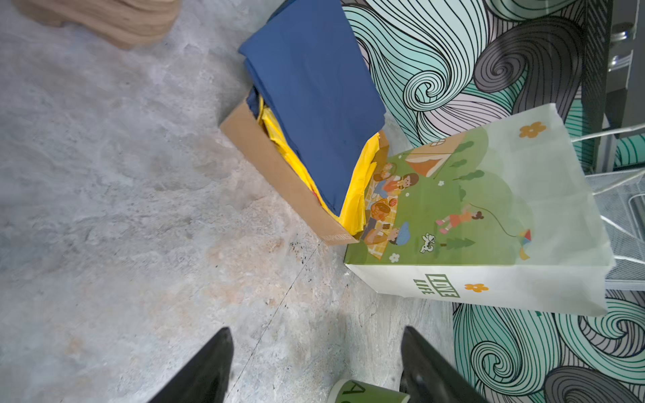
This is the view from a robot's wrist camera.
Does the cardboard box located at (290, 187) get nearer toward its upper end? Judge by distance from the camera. Yes
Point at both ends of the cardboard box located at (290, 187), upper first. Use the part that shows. (227, 115) and (346, 252)
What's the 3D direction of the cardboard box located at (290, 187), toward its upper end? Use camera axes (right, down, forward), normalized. (-0.58, -0.67, -0.46)
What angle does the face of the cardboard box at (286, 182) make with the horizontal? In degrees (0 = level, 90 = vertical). 83°
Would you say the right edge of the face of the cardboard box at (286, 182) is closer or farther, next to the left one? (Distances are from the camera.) Closer
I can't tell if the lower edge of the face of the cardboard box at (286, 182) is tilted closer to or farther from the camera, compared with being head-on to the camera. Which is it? Farther
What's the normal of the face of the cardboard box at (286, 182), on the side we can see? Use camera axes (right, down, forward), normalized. (-0.45, 0.74, -0.50)
